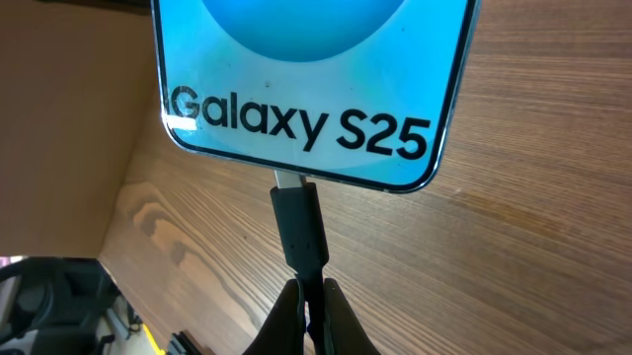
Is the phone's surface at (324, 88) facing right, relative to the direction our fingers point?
no

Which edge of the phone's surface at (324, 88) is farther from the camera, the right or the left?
the left edge

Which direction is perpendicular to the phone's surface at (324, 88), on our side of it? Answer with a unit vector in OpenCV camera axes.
(-0.29, 0.31, -0.90)

